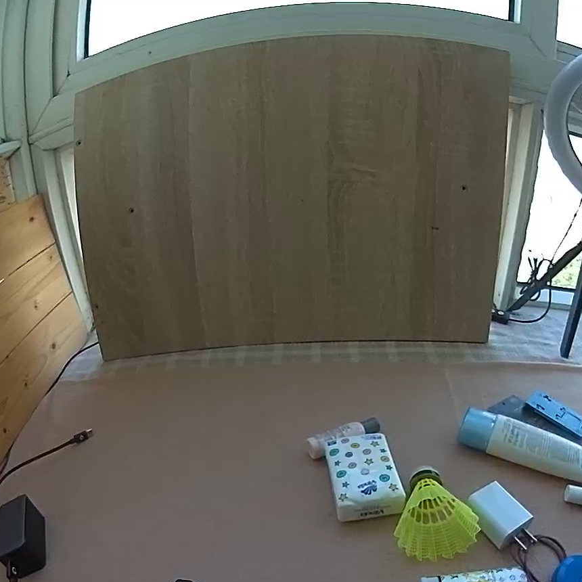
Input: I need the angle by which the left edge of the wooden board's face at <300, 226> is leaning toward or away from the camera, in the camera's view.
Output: 6° away
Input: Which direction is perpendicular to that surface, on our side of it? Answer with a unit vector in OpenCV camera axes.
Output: (-0.13, 0.22, -0.97)
